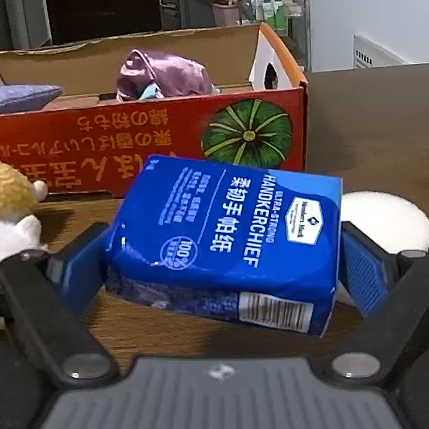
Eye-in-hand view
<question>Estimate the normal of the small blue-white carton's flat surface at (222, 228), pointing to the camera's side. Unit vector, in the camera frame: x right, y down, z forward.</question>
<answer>(0.02, -0.67, -0.75)</answer>
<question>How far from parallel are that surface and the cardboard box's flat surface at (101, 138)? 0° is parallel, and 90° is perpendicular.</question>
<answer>78°</answer>
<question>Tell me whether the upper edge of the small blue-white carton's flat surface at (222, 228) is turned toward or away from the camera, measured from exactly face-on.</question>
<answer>away</answer>
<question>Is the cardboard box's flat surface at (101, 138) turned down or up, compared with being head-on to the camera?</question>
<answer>down</answer>
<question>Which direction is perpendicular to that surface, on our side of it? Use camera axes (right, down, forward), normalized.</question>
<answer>(0.03, 0.60, -0.80)</answer>
